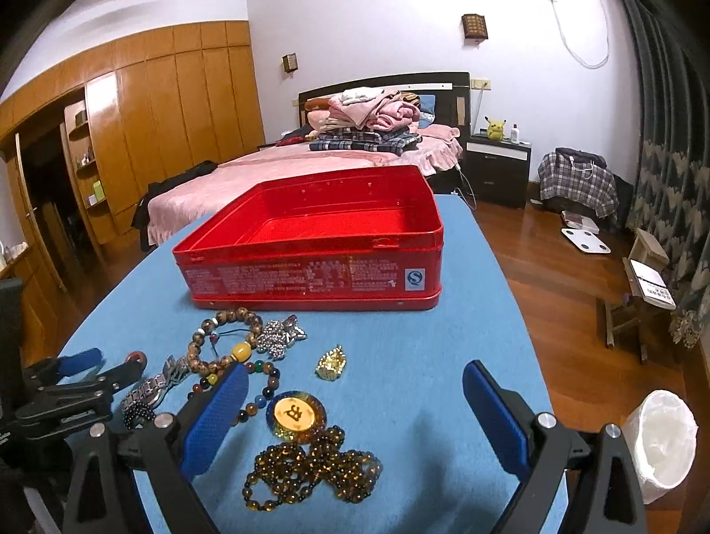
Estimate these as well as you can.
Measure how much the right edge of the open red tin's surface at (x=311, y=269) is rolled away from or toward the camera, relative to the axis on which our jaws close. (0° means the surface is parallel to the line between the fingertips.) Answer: Toward by 7°.
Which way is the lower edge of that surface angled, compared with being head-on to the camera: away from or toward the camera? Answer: Away.
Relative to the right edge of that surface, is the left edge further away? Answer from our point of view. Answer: Yes.
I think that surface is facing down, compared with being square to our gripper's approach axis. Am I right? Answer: Yes.
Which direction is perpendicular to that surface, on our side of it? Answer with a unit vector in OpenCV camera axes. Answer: x=-0.12, y=0.52, z=-0.84
